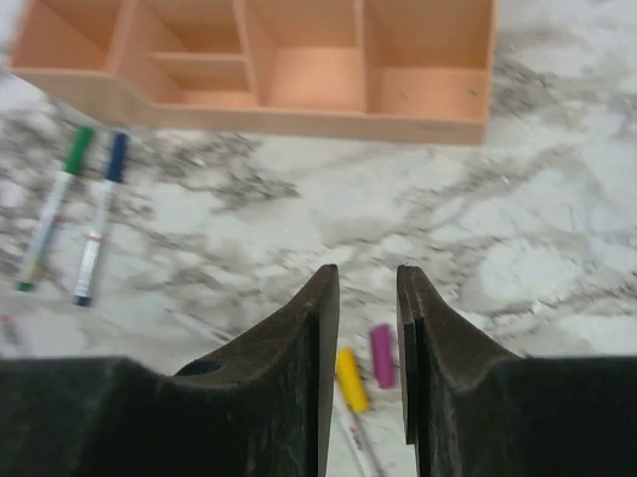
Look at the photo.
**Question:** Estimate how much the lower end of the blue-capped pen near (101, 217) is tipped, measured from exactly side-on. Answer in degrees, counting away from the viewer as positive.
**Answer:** -7

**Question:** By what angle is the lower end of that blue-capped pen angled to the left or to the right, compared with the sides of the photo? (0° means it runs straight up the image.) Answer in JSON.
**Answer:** {"direction": "left", "degrees": 15}

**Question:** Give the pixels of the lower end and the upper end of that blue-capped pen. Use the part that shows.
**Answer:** (77, 305) and (123, 133)

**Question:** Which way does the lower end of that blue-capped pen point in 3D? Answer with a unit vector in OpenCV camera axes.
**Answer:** [-0.16, 0.98, -0.15]

